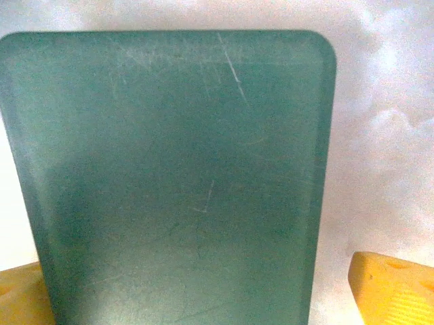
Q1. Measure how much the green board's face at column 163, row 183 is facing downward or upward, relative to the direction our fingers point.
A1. up by 9 degrees

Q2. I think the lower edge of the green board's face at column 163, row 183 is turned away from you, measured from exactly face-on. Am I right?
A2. yes

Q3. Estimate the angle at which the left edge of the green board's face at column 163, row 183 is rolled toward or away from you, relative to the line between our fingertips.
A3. toward by 5 degrees

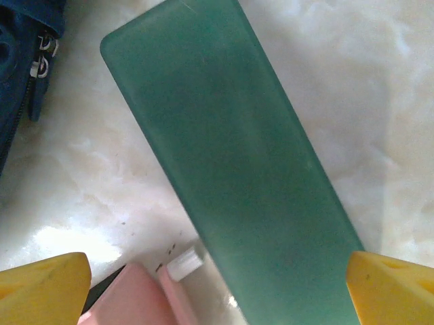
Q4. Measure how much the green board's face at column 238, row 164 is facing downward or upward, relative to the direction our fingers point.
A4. up by 19 degrees

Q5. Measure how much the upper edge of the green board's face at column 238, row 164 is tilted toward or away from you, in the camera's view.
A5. toward by 7 degrees

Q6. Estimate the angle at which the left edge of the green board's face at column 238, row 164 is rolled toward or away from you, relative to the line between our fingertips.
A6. away by 4 degrees

